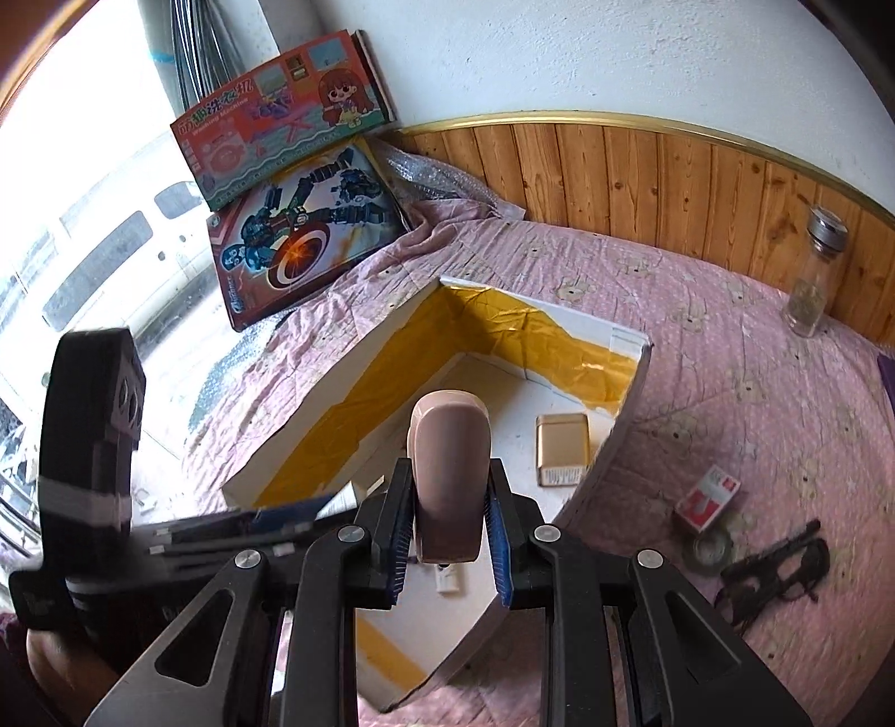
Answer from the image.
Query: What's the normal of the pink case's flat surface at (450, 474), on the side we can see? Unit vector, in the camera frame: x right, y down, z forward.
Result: [0.00, 0.11, -0.99]
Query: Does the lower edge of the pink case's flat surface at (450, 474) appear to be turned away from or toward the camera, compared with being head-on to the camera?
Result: away
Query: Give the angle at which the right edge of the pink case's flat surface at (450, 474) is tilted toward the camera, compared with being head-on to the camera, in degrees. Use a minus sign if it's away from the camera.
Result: 0
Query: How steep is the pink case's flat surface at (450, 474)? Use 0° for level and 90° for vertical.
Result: 51 deg
